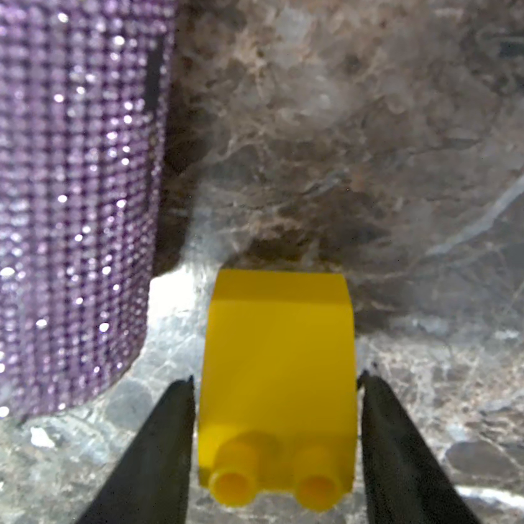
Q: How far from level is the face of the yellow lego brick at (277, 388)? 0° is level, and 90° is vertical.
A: 40 degrees.
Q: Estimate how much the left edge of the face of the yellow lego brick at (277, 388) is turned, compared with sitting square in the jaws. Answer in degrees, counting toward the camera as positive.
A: 0
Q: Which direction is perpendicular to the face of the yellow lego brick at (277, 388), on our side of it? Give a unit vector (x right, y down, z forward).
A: x=-0.02, y=-0.19, z=-0.98
